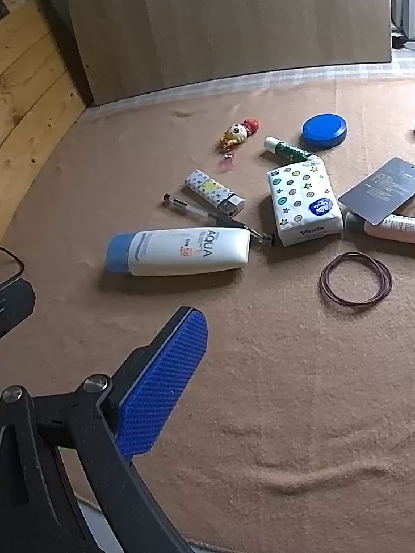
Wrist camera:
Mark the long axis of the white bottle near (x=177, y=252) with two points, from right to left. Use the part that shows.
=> (x=250, y=247) and (x=105, y=257)
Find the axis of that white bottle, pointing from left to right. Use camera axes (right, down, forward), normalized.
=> x=0.93, y=-0.07, z=-0.35
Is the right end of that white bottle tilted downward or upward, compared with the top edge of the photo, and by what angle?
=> 4° upward.
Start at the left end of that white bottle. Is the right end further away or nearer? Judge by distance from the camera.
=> Nearer.
